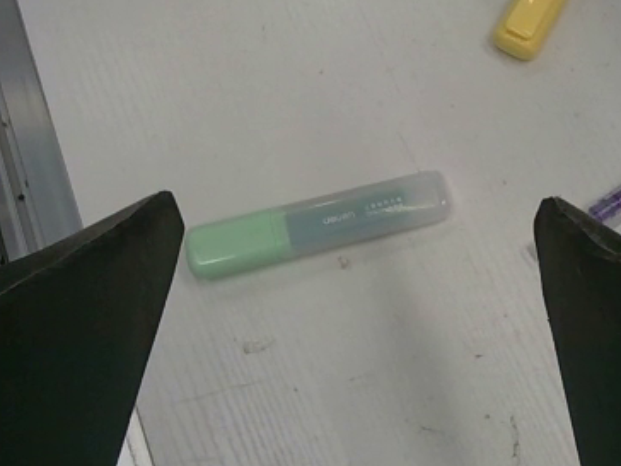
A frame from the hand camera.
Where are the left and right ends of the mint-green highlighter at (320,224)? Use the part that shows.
(187,259) and (447,191)
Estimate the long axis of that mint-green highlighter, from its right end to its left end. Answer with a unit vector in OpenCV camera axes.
x=-0.97, y=0.25, z=0.08
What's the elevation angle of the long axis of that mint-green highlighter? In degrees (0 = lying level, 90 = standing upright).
2°
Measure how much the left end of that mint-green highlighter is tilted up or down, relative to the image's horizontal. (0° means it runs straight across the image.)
15° down
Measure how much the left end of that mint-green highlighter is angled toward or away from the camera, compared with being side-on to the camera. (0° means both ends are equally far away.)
4° away
